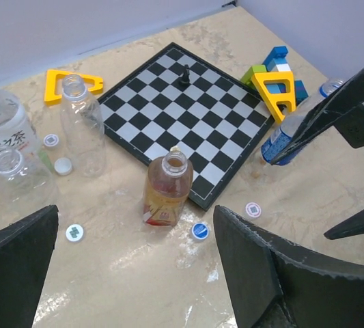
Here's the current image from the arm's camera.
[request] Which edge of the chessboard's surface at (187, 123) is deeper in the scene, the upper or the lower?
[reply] Upper.
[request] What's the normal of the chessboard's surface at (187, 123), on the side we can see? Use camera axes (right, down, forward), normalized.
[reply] [0.18, -0.48, -0.86]
